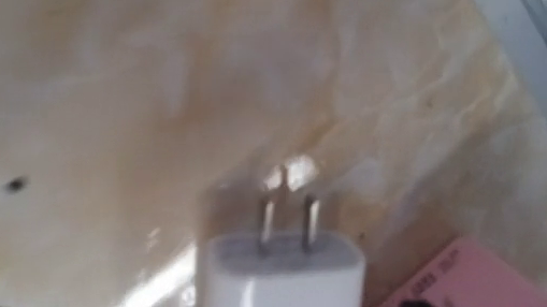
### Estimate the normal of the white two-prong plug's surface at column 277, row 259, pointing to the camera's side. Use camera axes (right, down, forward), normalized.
x=0.01, y=-0.95, z=-0.30

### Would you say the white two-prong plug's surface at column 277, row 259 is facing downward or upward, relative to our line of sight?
upward

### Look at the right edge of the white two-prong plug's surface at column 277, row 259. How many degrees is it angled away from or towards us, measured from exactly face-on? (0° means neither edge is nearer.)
away from us by 3°

